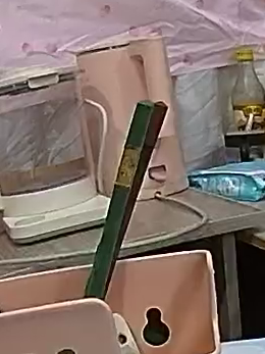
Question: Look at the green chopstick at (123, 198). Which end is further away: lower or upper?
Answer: lower

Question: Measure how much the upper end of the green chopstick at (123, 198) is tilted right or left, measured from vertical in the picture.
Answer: 17° right

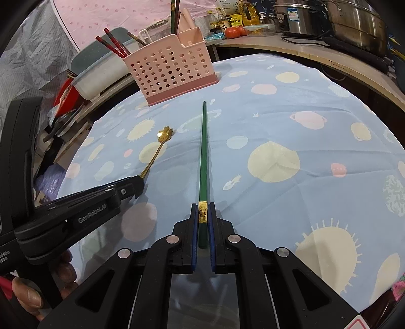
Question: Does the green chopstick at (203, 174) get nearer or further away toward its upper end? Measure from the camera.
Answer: further away

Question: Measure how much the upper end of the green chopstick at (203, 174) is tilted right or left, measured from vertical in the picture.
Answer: 1° right

